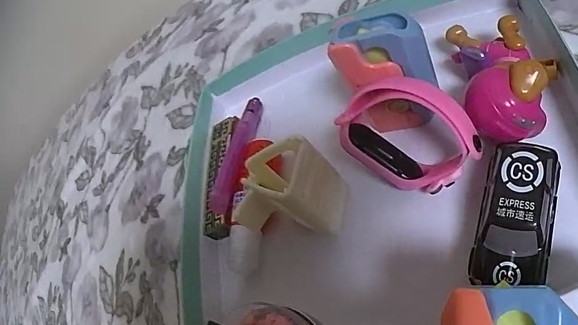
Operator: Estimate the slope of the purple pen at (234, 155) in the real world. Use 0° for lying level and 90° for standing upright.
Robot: 11°
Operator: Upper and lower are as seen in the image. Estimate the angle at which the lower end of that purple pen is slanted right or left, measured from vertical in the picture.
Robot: left by 21°
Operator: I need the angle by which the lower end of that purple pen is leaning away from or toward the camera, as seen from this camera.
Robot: toward by 36°
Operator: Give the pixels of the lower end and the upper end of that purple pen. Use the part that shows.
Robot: (214, 212) and (259, 99)
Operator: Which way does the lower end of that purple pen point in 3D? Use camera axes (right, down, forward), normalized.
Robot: [-0.22, 0.77, -0.60]
